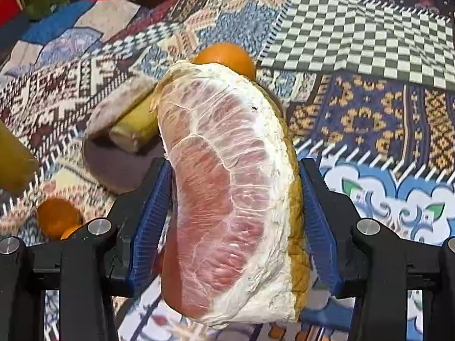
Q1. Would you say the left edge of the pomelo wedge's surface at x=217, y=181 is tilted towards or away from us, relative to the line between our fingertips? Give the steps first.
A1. Normal (right, down, forward): [-0.42, -0.33, -0.85]
Line between the fingertips: [1.00, 0.00, -0.01]
Result: Away from us

